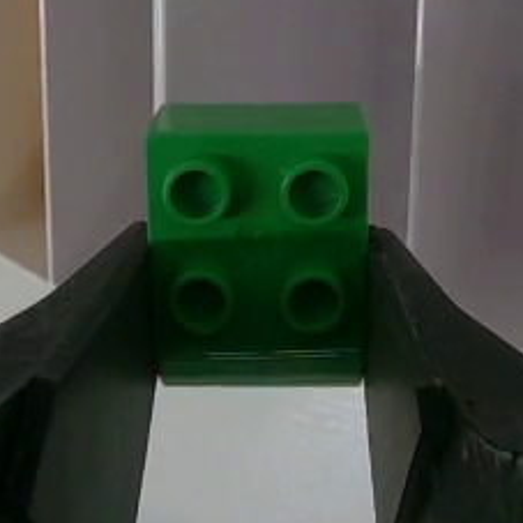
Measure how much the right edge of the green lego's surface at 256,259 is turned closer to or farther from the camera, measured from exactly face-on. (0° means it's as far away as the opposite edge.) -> Closer by 3 degrees
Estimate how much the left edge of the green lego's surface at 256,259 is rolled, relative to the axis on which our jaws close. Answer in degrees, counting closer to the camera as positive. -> 0
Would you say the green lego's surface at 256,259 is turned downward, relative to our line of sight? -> Yep
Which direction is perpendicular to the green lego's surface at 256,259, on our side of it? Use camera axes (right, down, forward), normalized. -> [-0.05, 0.37, -0.93]
